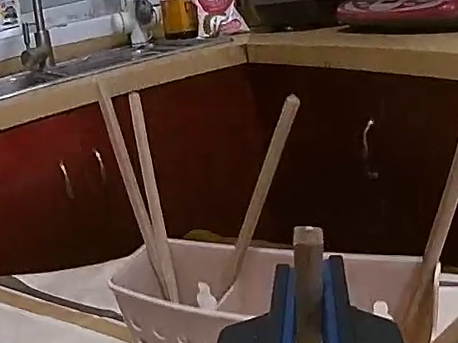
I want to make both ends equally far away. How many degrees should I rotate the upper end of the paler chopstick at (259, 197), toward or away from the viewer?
turn it 28 deg away from the viewer

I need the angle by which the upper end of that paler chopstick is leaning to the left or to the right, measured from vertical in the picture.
19 deg to the right

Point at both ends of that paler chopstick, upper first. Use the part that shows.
(295, 95) and (224, 300)

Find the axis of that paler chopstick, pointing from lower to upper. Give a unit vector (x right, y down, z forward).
x=0.27, y=-0.86, z=-0.43

